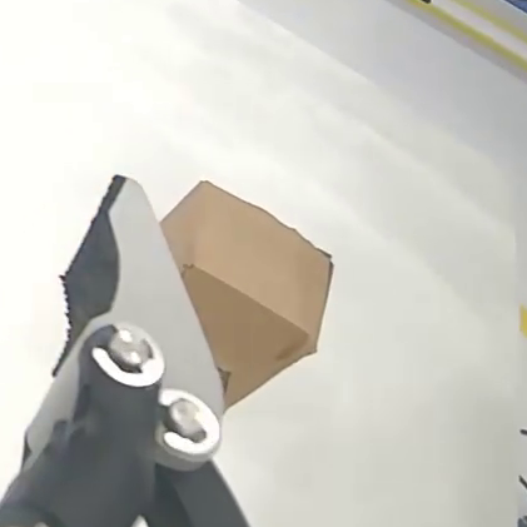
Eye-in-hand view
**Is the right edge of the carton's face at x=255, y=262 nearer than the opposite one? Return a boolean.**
False

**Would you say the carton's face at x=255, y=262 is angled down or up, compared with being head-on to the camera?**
Up

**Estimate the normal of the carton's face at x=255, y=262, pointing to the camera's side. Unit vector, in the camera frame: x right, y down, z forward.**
(0.60, -0.57, -0.55)

